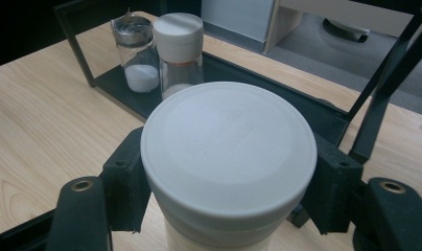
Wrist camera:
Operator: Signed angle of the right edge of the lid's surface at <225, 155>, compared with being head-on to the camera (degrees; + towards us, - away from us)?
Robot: -6
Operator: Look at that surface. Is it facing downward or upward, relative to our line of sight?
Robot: Upward
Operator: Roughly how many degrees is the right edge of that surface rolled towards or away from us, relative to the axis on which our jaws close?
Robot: Towards us by 1 degree
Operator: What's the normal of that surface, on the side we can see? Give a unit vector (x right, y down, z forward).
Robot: [0.03, -0.68, -0.74]
